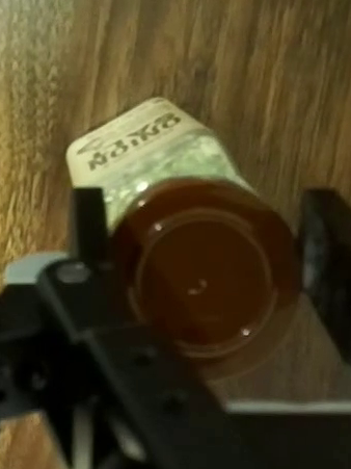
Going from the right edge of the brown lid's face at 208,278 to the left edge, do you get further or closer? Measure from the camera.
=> Closer.
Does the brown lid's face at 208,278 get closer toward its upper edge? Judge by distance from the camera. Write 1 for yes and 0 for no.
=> 1
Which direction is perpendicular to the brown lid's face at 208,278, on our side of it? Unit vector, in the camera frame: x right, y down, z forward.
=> x=0.10, y=0.10, z=-0.99
